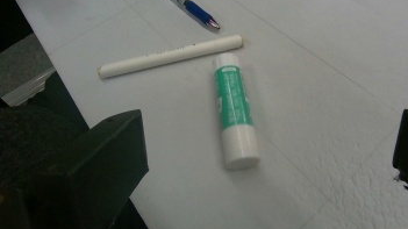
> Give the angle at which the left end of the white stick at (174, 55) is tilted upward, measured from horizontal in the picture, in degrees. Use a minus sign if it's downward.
-13
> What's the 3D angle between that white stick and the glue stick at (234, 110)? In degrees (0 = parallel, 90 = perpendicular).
89°.
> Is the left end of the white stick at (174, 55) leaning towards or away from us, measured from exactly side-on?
Away.
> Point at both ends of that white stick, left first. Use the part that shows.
(98, 73) and (242, 40)
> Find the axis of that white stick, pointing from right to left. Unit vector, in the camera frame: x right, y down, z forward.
(-0.96, 0.22, 0.15)
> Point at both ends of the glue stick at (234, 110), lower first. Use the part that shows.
(245, 168) and (223, 53)
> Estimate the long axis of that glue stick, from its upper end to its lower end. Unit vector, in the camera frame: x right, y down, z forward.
(0.10, 0.86, -0.49)
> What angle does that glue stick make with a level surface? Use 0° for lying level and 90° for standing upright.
0°.
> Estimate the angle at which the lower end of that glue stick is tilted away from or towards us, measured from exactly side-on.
Towards by 31°.
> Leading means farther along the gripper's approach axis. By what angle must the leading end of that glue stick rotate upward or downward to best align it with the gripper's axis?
Turn it down by 41°.
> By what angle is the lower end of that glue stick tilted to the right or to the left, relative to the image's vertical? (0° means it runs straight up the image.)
Right by 11°.
